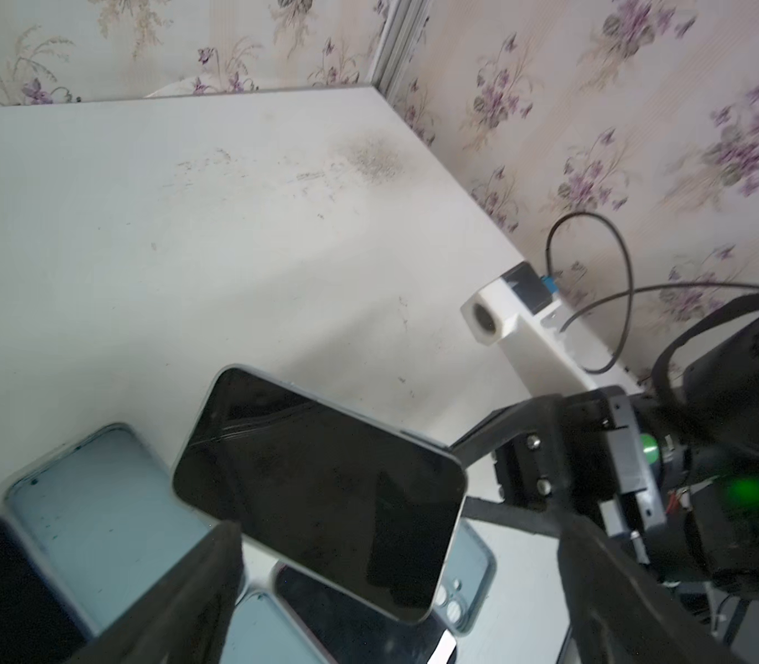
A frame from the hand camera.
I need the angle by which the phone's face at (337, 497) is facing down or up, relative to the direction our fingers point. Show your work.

Normal (right, down, forward): [-0.13, -0.27, -0.95]
Fingers: [0.05, -0.46, 0.89]
Result: Up by 43 deg.

